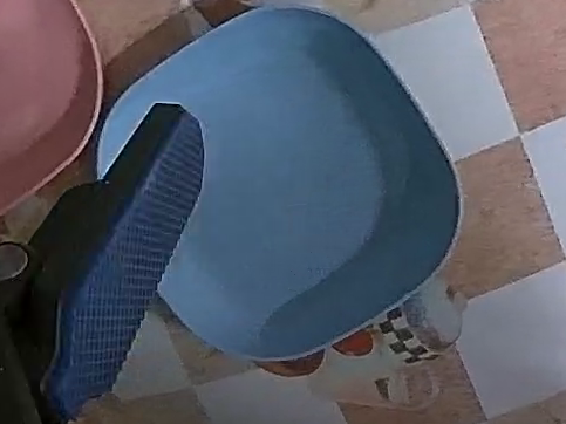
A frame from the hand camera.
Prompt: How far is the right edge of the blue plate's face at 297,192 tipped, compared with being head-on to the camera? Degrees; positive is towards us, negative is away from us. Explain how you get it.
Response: Normal (right, down, forward): x=-0.09, y=0.18, z=-0.98
Result: 4

